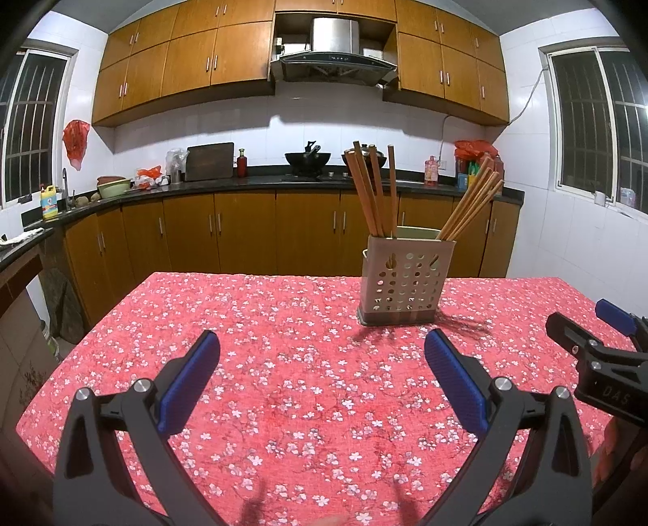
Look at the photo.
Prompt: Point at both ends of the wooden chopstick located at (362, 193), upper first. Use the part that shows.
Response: (348, 149) and (374, 236)

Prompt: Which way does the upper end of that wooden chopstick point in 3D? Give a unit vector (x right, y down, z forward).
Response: (-0.34, -0.71, -0.61)

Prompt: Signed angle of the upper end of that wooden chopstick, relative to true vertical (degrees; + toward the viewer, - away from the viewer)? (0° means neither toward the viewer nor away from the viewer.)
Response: 21

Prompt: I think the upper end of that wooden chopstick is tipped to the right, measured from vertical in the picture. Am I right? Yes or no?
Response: No

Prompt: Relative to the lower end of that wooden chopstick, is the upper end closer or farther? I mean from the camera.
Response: Closer

